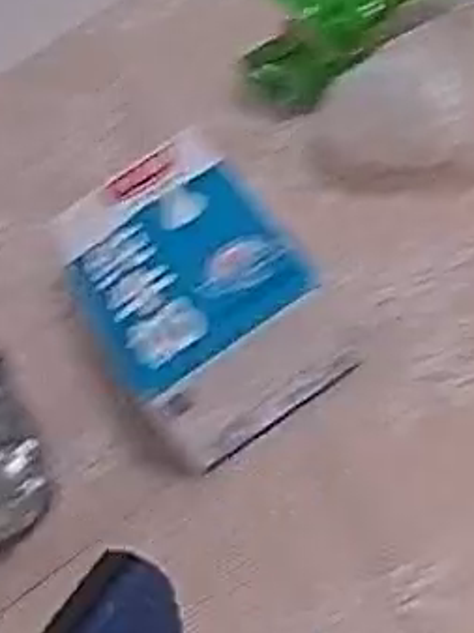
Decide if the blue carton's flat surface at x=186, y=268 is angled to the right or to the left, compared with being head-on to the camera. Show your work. Normal (right, down, forward): x=-0.38, y=-0.64, z=-0.67
Result: To the left.
